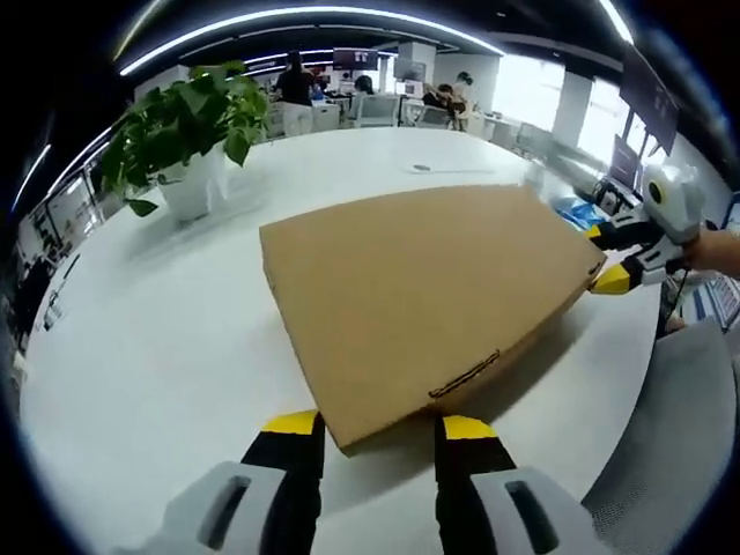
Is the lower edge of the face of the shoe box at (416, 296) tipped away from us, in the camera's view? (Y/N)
N
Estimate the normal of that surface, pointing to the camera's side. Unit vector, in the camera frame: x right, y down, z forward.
(0.03, -0.68, -0.73)
